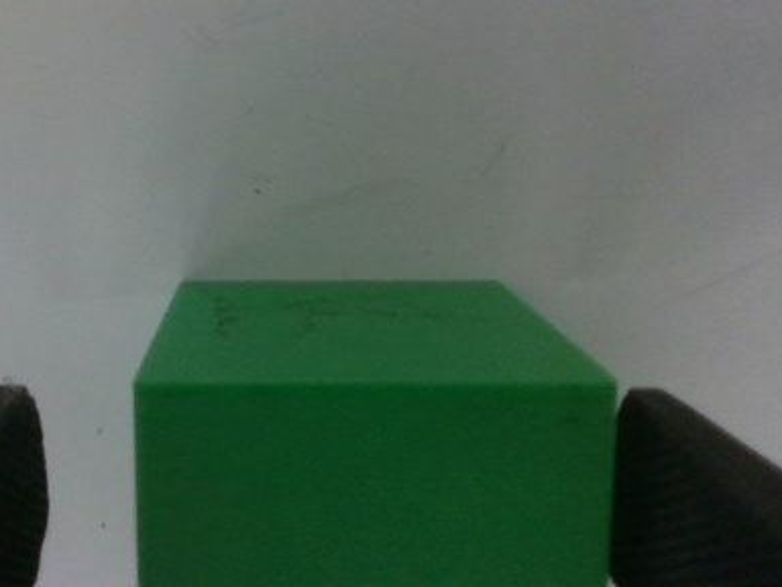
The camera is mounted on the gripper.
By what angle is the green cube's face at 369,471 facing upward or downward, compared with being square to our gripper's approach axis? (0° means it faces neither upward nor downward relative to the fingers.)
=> 13 degrees up
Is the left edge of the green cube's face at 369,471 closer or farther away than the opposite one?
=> closer
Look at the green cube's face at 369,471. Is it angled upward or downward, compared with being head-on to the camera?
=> down
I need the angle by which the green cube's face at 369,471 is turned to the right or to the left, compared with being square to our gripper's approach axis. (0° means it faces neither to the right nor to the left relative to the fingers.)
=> 3 degrees right
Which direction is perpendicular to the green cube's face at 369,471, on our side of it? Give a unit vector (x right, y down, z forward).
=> x=0.18, y=0.21, z=-0.96
